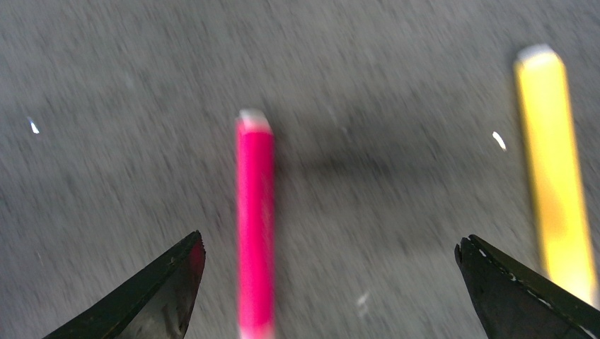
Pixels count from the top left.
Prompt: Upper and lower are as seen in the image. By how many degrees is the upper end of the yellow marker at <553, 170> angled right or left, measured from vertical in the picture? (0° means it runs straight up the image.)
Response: left by 8°

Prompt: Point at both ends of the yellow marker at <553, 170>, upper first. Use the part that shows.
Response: <536, 45> and <573, 303>

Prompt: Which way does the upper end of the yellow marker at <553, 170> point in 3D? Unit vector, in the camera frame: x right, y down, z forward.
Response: x=-0.08, y=-0.99, z=0.09

